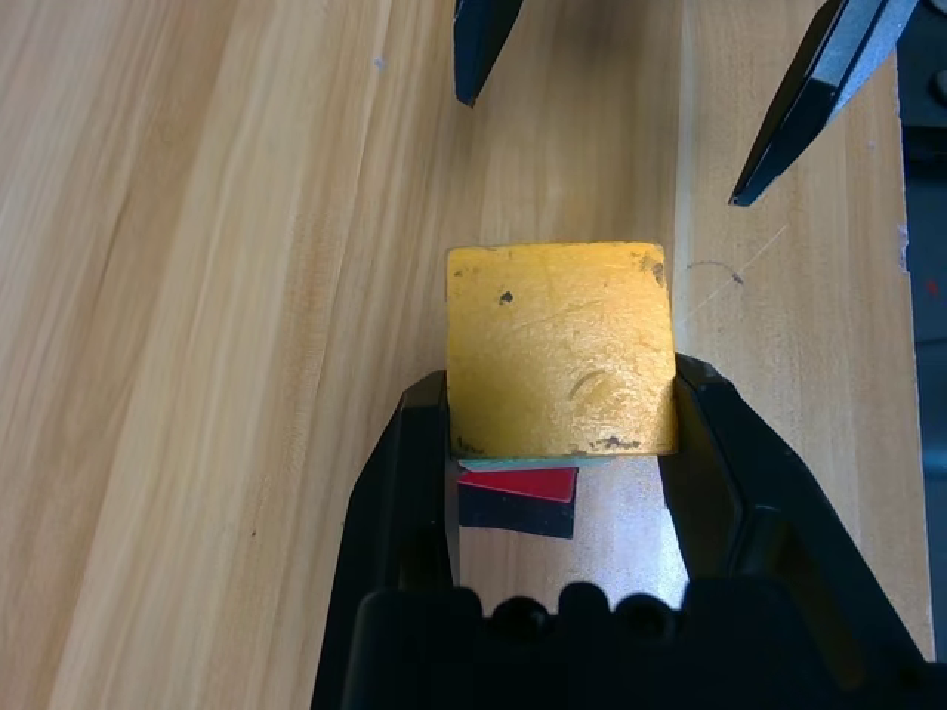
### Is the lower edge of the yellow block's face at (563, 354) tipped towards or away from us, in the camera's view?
Towards us

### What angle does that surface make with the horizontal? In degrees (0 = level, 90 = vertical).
6°

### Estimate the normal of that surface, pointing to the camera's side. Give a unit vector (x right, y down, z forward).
x=-0.03, y=-0.15, z=-0.99

